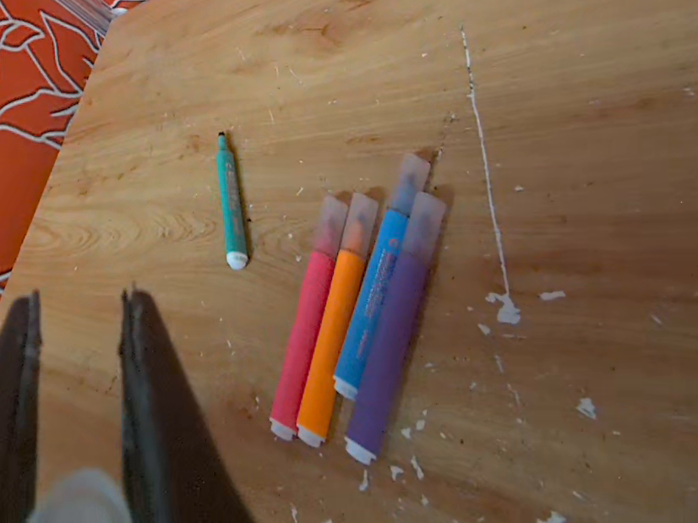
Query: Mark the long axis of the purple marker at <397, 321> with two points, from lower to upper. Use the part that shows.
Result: <359, 462> and <431, 195>
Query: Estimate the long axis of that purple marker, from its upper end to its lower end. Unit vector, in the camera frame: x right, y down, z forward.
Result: (-0.36, 0.91, -0.19)
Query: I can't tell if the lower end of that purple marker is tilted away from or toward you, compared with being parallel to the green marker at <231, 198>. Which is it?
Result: Away.
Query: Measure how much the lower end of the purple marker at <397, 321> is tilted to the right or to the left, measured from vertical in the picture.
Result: 15° left.
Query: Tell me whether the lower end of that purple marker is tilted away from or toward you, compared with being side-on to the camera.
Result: Toward.
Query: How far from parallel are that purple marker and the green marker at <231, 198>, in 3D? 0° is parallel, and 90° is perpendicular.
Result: 38°.
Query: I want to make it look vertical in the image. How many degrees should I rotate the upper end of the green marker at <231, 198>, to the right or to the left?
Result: Turn it 7° right.
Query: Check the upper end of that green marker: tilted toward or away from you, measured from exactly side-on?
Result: Away.
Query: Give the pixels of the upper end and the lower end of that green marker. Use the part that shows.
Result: <222, 132> and <240, 269>
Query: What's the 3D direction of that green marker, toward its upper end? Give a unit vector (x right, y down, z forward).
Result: (-0.19, -0.83, 0.53)
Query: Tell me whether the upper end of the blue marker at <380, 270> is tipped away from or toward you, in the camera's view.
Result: Away.
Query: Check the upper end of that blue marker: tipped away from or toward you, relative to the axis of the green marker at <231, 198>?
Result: Toward.
